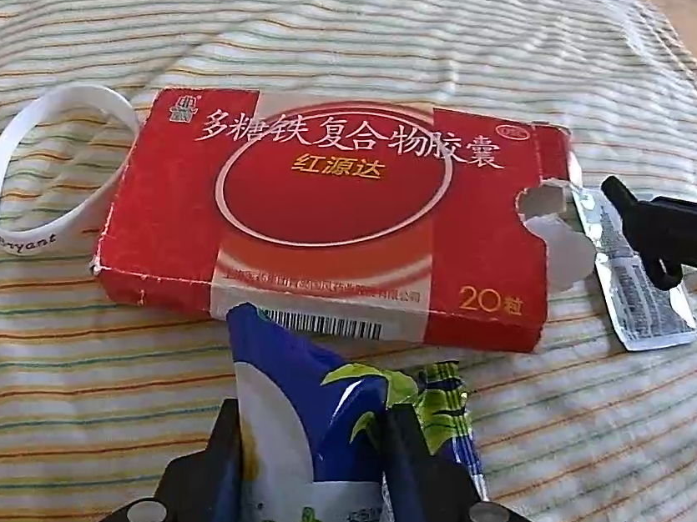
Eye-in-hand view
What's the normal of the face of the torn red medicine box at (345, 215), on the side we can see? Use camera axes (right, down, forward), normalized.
[0.06, -0.42, -0.90]
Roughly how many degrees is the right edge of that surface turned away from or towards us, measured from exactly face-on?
away from us by 4°
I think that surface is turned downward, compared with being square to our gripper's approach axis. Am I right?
no
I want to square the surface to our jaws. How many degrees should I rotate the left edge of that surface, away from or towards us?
turn it towards us by 1°
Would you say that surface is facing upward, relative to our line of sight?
yes
